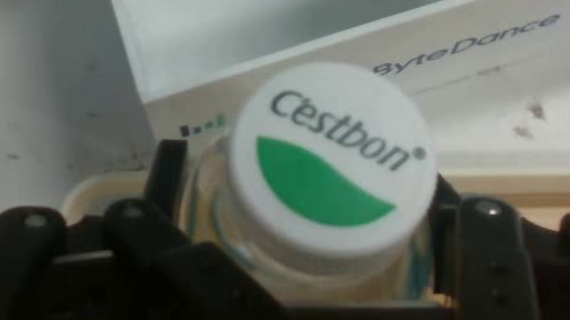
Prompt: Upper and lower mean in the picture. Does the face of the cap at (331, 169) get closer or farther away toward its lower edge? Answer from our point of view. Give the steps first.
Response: Normal (right, down, forward): x=0.07, y=-0.52, z=-0.85
Result: closer

